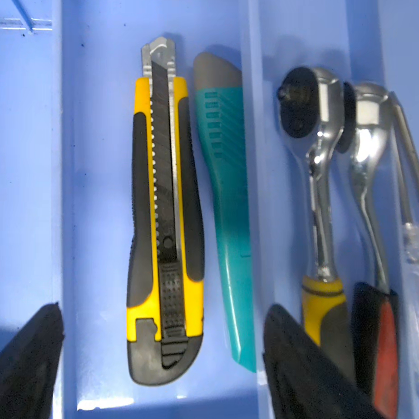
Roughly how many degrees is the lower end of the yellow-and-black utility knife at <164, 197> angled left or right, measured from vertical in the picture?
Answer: 2° right
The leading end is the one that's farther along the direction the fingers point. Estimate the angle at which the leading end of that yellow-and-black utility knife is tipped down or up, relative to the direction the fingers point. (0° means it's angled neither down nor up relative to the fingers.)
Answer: 55° up
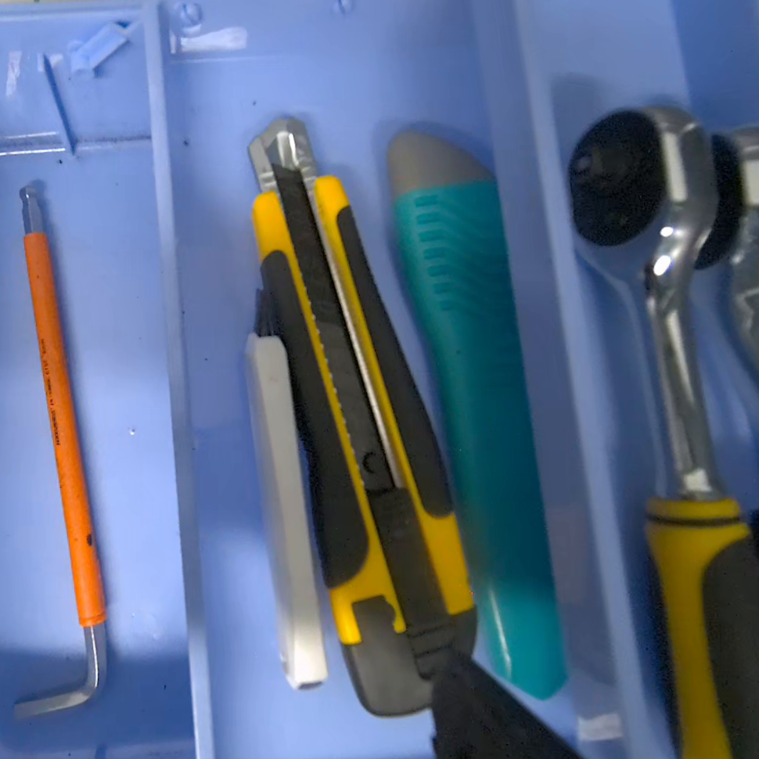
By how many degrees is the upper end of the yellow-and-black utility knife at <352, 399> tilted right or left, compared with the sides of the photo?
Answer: 15° left
